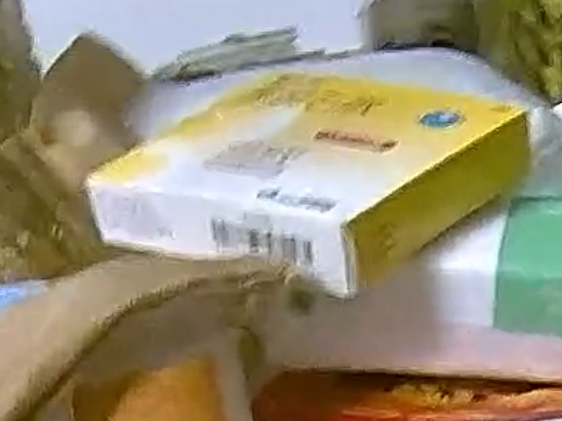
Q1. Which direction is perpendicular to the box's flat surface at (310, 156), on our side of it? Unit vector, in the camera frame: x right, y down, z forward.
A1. x=-0.17, y=-0.86, z=-0.48

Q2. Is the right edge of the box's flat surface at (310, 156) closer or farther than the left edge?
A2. Closer.

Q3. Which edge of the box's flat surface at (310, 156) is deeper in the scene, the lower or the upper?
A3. The upper edge.

